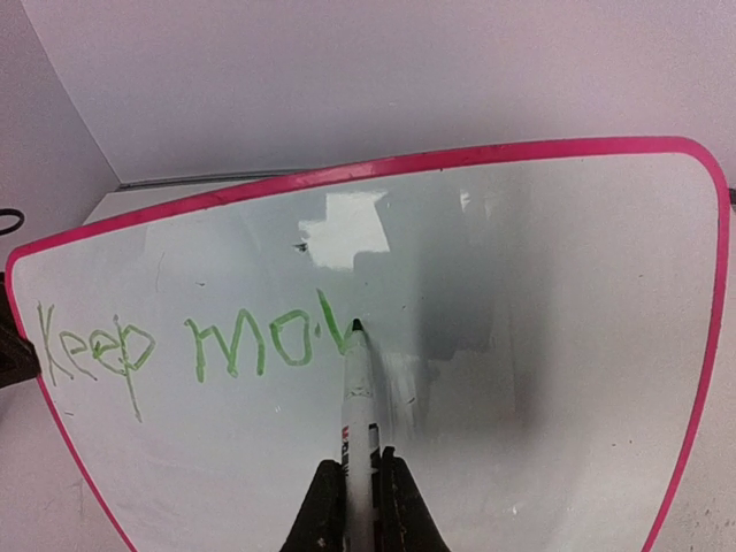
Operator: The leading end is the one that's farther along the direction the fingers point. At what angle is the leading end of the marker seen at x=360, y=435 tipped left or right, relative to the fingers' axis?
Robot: left by 1 deg
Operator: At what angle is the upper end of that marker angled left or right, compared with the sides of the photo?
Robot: left by 1 deg
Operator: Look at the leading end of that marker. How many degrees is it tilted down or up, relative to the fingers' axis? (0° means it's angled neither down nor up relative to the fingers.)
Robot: down by 5 deg
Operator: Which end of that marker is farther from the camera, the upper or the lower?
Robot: upper
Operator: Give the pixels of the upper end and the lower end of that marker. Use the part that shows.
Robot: x=358, y=319 and x=363, y=551
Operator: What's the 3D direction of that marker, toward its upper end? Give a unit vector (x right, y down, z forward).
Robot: (-0.03, -0.37, 0.93)
